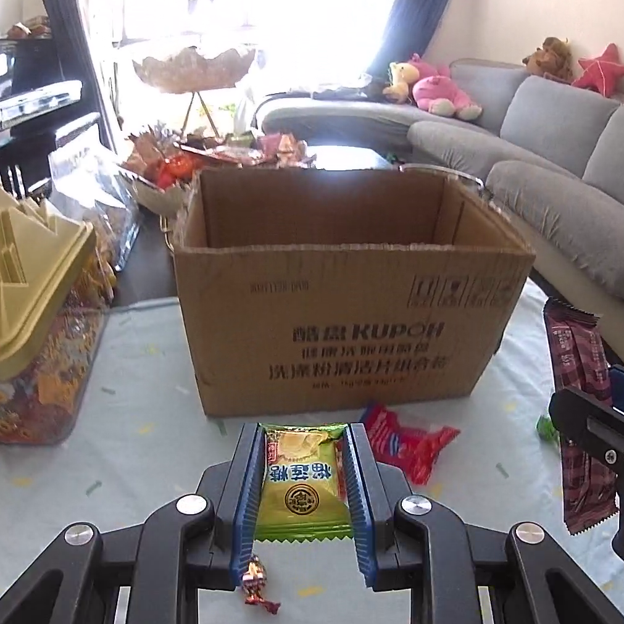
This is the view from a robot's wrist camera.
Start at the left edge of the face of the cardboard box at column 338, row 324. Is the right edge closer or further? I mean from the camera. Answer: further
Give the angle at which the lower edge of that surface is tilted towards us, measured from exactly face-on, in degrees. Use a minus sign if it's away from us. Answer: -42
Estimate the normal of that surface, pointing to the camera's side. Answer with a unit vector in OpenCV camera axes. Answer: [0.13, 0.64, -0.76]
